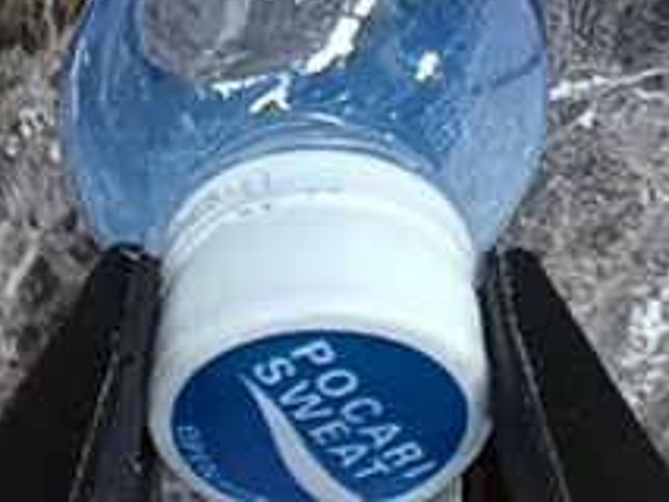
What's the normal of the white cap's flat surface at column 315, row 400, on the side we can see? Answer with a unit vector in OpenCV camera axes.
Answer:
(0.02, 0.64, -0.77)
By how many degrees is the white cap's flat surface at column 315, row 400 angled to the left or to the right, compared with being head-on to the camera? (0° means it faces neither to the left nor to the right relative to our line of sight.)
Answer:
right by 1 degree
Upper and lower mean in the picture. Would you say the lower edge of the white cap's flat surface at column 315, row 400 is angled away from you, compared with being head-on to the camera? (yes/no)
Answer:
yes
